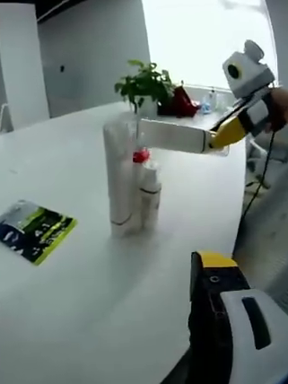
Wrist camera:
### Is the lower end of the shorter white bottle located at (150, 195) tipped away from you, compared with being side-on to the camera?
Yes

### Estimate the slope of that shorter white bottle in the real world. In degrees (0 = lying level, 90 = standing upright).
85°

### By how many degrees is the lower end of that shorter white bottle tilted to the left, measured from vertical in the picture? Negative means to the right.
1

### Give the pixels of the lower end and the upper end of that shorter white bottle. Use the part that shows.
(149, 230) and (150, 161)

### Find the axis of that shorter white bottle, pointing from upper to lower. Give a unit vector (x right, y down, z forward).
(0.01, 0.86, 0.51)

